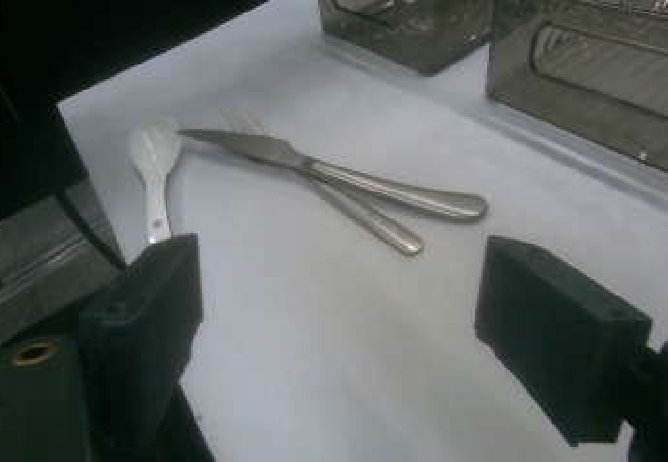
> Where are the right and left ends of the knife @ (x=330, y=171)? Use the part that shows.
(x=482, y=219) and (x=181, y=124)
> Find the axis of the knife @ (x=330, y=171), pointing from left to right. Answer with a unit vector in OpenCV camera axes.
(0.86, 0.34, -0.38)
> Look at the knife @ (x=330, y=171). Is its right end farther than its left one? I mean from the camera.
nope
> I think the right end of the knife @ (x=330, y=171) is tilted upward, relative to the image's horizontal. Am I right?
nope
